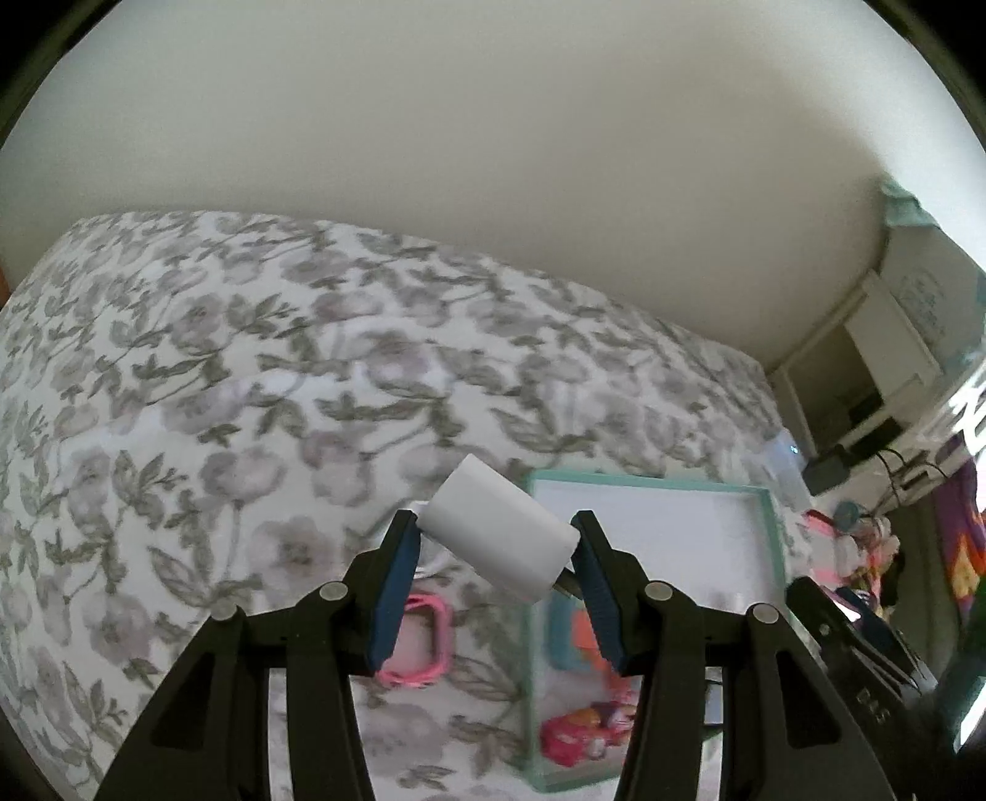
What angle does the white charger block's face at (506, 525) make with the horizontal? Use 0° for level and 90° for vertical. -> 13°
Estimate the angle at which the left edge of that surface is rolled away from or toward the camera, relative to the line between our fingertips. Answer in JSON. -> {"direction": "toward", "degrees": 6}
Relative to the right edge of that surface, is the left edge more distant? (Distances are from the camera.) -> no
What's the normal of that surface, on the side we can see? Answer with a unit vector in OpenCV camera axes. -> x=0.13, y=-0.41, z=-0.90
